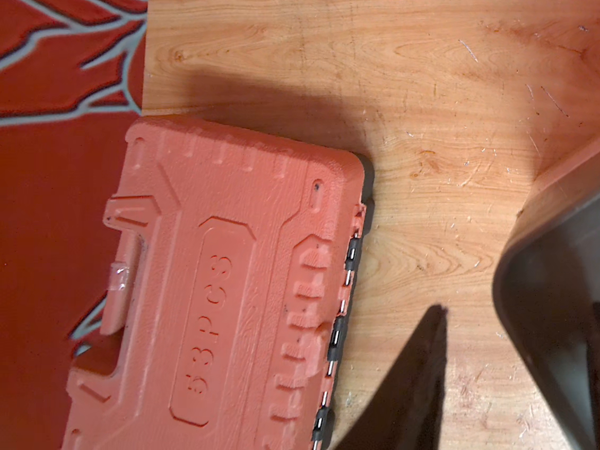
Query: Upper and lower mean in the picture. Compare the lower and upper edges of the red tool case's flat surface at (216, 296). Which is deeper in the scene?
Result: lower
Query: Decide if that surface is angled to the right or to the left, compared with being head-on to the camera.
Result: left
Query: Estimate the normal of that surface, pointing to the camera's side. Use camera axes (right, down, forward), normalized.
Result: (-0.58, 0.18, -0.80)
